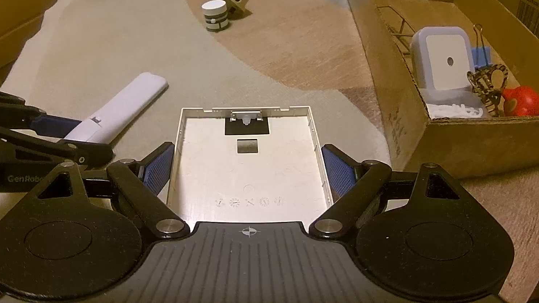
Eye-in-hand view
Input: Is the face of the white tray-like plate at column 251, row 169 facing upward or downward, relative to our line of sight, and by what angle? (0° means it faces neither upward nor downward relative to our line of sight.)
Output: up by 29°
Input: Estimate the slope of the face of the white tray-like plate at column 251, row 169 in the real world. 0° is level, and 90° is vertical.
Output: 6°
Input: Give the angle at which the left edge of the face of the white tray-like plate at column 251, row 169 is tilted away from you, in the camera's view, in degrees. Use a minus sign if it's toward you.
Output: 0
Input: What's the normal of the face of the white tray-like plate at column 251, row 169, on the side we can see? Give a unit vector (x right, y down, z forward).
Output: [0.05, -0.54, -0.84]
